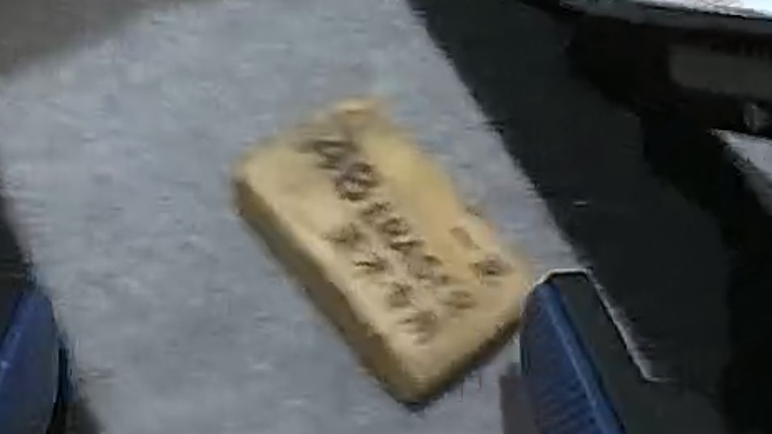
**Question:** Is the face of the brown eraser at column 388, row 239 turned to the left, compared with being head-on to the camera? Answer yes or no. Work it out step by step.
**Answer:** Normal (right, down, forward): x=0.24, y=-0.44, z=-0.86
Result: No

